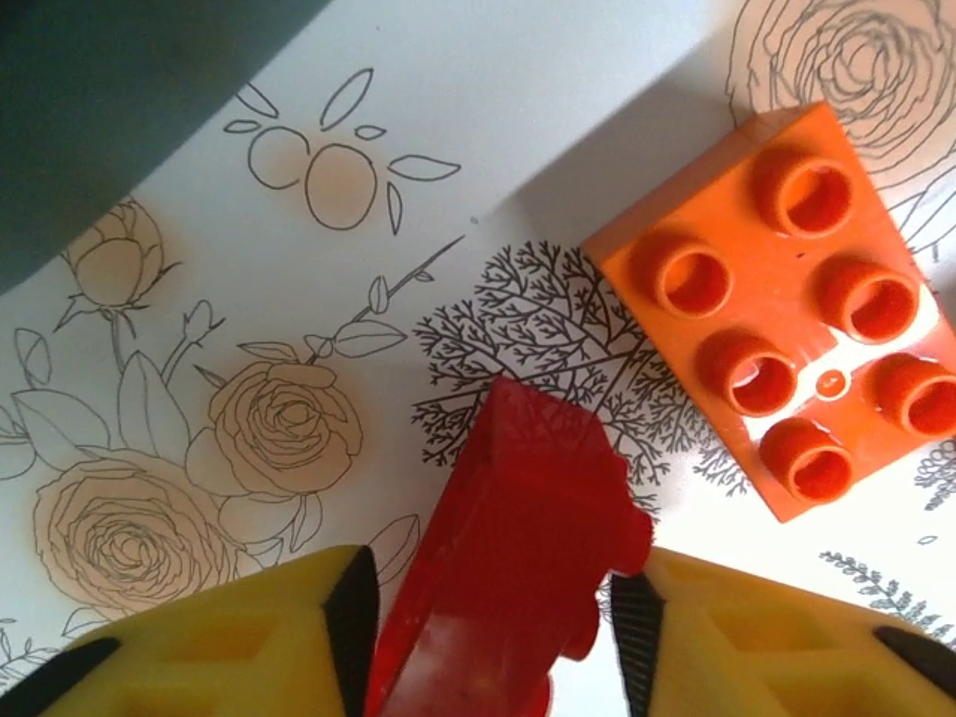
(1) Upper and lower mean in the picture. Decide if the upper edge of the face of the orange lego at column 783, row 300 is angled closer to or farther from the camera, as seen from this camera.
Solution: Closer
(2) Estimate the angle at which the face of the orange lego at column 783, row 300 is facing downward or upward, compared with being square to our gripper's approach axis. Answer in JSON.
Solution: {"direction": "up", "degrees": 7}
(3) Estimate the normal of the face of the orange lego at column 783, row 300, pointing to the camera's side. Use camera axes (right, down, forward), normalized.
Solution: (-0.05, 0.32, -0.95)
